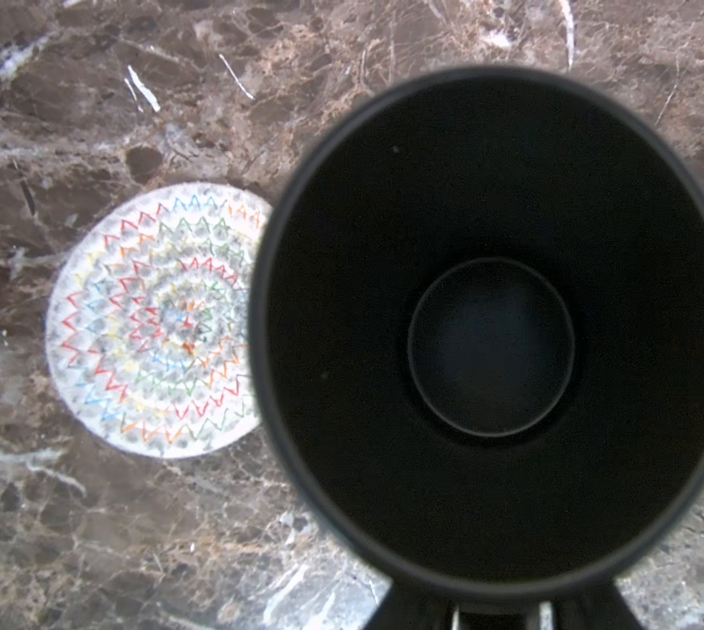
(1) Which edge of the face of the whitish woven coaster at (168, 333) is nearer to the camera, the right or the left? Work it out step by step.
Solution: Normal (right, down, forward): (-0.34, -0.15, -0.93)
Result: the right edge
